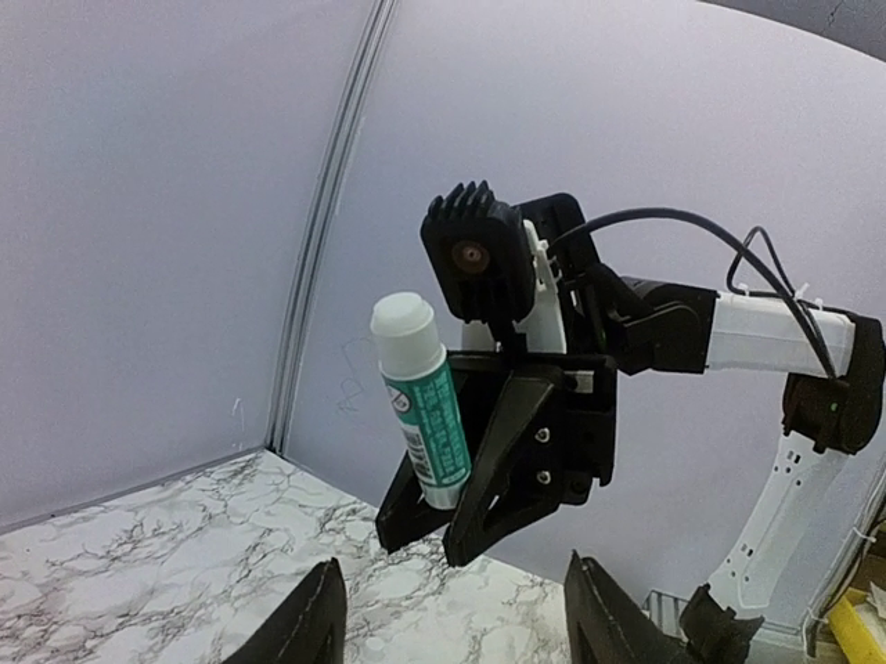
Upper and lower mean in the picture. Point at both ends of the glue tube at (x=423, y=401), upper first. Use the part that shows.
(x=396, y=293) and (x=452, y=508)

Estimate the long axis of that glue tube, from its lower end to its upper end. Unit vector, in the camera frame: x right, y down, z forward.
(-0.17, -0.84, -0.51)

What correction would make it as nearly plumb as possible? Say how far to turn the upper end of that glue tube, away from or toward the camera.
turn it 26° away from the camera

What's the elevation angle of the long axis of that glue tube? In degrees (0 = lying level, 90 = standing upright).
57°

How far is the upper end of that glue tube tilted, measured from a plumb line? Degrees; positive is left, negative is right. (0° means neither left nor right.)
23

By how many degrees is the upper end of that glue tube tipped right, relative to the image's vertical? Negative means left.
-15

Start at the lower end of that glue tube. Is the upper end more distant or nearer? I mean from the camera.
nearer

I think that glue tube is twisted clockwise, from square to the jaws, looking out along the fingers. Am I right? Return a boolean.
false

